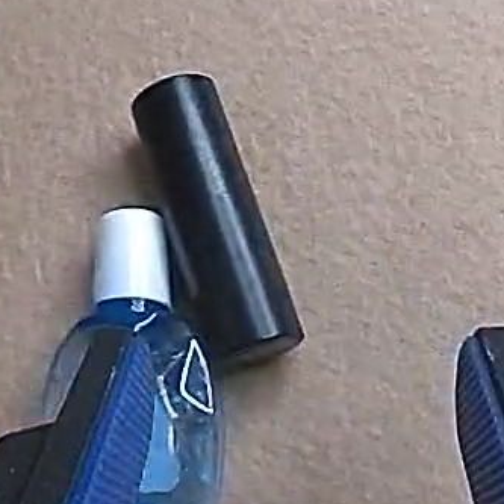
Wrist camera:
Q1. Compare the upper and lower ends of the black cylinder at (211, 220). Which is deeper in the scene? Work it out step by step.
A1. Ends: upper (166, 76); lower (257, 364)
Axis, lower to upper (right, down, forward): x=-0.30, y=-0.92, z=0.25
Result: The upper end.

